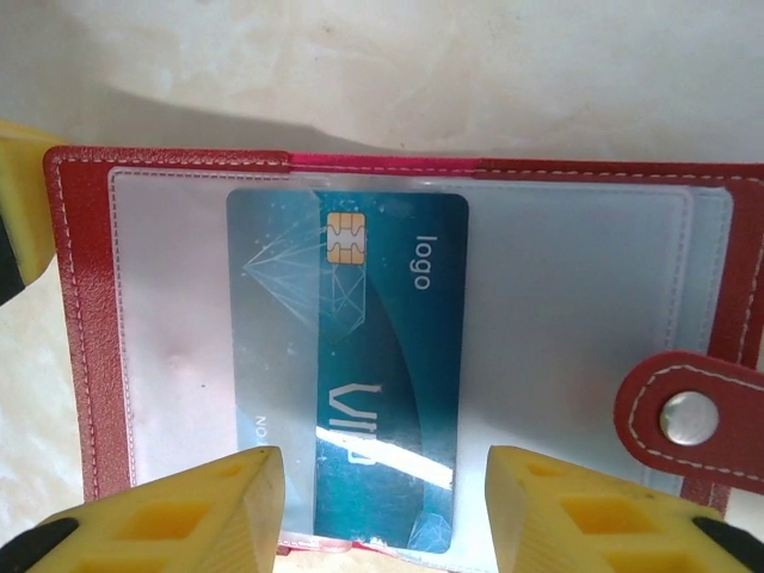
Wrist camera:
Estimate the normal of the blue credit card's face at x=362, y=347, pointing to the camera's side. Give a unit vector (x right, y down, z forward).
[-0.18, 0.20, -0.96]
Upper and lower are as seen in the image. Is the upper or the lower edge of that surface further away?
The lower edge.
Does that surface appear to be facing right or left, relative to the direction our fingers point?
Left.
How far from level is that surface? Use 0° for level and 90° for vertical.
5°.
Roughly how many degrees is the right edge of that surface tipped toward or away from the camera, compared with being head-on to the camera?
Toward the camera by 14°.
